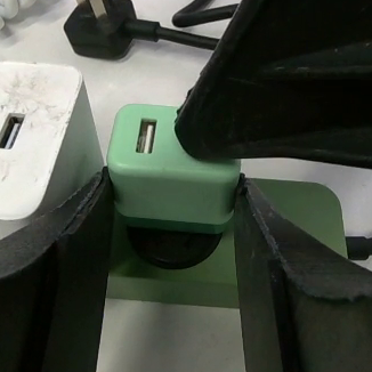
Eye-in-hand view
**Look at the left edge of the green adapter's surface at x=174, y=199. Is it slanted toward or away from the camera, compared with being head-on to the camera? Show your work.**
Normal (right, down, forward): [-0.07, 0.79, -0.61]
Result: Away from the camera

